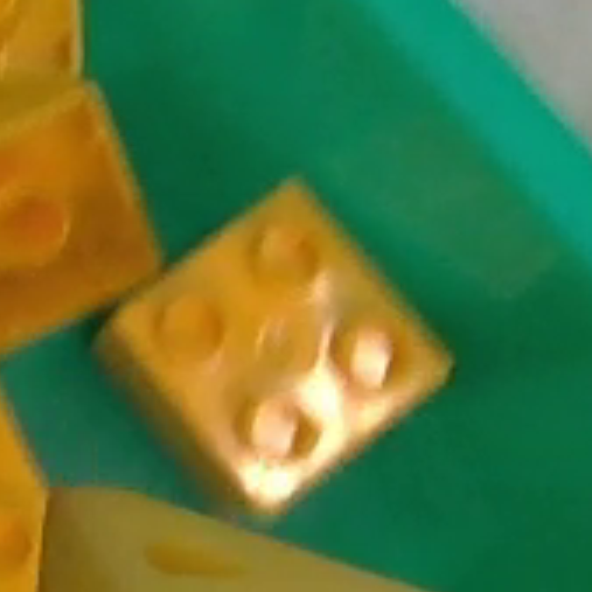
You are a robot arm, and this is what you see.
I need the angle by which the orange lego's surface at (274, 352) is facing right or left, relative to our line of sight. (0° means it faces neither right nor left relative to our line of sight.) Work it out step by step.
Normal (right, down, forward): x=0.25, y=-0.12, z=-0.96
Result: 14° right.
